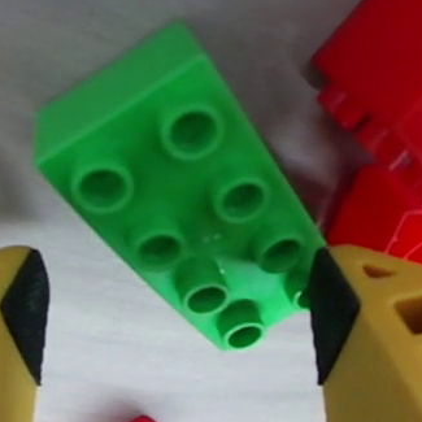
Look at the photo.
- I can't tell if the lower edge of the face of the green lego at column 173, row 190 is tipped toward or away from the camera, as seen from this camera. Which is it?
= away from the camera
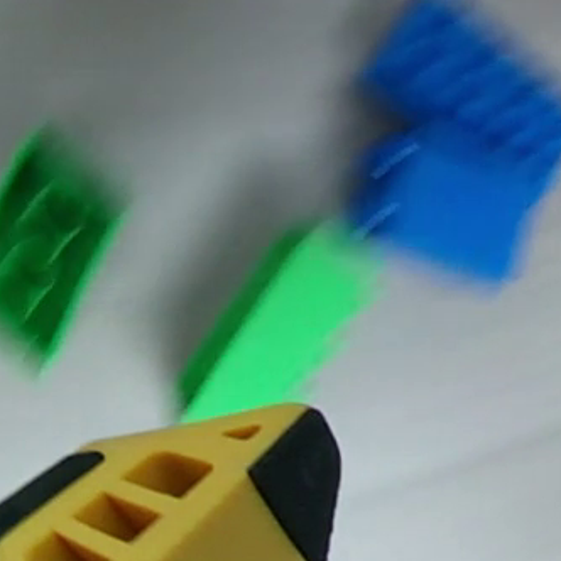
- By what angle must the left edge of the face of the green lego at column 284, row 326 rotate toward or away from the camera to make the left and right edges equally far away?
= turn it 16° away from the camera
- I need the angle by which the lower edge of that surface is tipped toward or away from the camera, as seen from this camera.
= 11° away from the camera
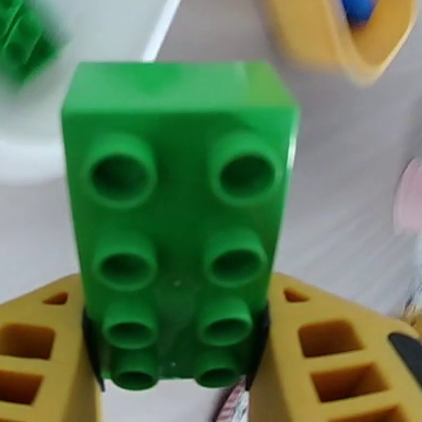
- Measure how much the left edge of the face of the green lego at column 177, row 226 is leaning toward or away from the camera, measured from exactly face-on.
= 5° toward the camera
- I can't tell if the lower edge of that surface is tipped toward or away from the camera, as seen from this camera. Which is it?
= away from the camera
